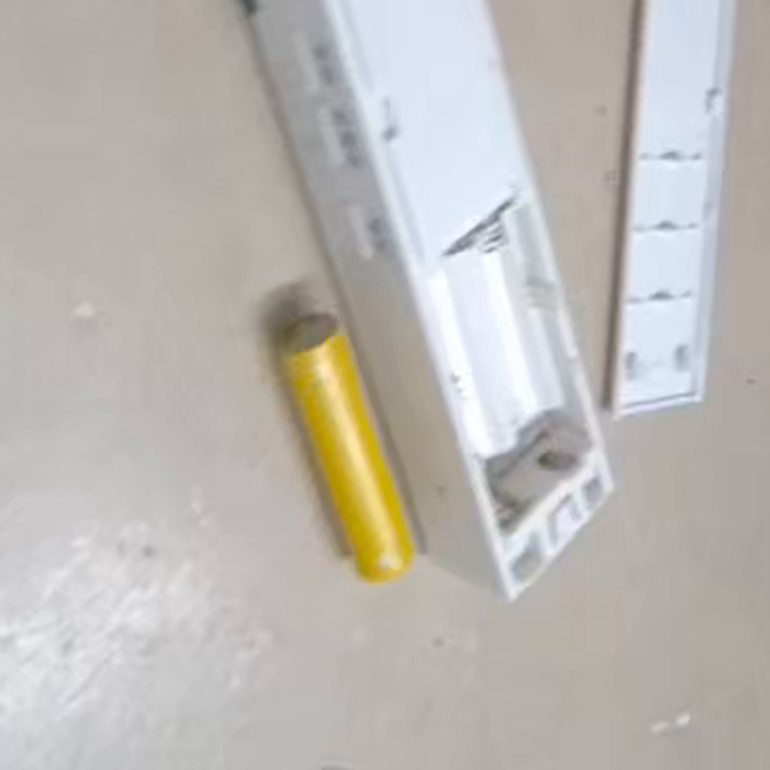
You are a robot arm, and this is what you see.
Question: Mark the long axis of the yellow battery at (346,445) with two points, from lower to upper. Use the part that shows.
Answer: (391,578) and (302,316)

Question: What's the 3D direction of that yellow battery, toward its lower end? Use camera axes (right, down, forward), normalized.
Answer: x=0.30, y=0.82, z=0.48

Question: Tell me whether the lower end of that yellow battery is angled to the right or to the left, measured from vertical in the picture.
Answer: right

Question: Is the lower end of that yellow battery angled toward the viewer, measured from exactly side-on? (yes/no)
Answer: no

